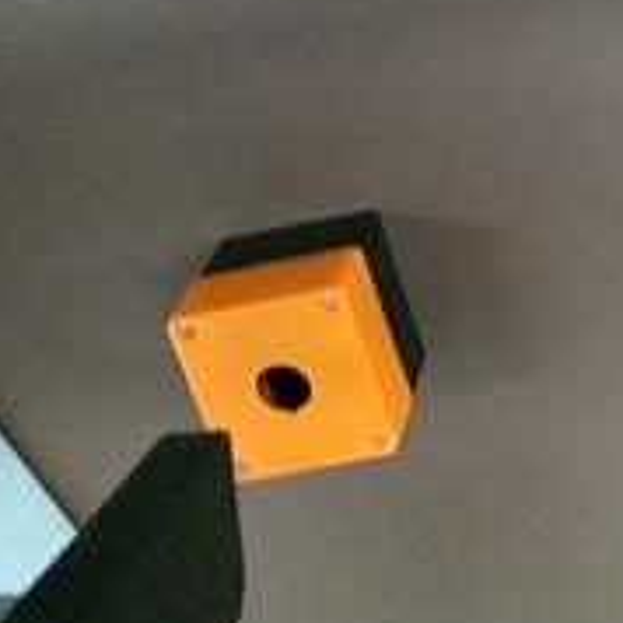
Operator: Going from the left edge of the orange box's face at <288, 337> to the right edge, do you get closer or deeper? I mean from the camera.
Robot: closer
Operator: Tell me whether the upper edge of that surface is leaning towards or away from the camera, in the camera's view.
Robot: towards
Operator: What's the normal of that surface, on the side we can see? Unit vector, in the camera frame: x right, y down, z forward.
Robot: [-0.25, 0.52, -0.82]
